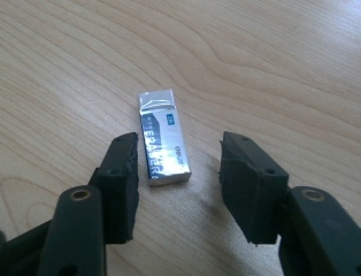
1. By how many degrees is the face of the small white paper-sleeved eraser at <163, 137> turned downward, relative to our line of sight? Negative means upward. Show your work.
Normal (right, down, forward): (0.06, -0.41, -0.91)
Result: -25
